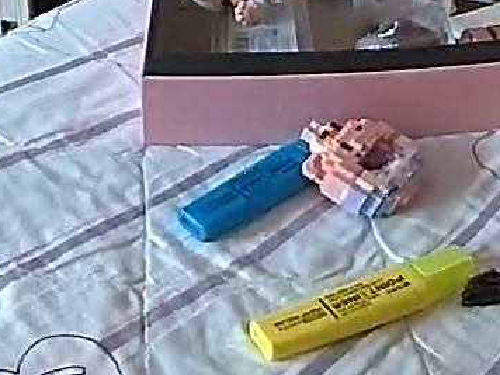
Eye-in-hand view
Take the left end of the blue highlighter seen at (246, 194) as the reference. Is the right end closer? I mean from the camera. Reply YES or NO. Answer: NO
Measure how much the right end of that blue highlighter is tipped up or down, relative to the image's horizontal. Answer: 31° up
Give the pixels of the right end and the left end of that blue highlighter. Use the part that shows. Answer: (310, 155) and (181, 231)
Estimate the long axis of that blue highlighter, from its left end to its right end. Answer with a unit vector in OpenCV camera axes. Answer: [0.73, -0.45, 0.51]
